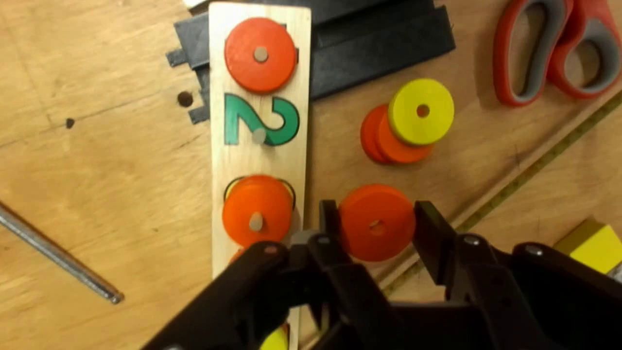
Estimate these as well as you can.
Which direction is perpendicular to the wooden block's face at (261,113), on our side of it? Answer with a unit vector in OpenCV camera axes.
(0.10, 0.21, -0.97)
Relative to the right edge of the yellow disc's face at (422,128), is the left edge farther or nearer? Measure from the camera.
nearer
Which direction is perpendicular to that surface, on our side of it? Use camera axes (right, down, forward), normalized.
(0.08, 0.09, -0.99)
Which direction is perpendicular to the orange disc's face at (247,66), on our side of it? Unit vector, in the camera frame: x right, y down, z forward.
(0.11, 0.17, -0.98)
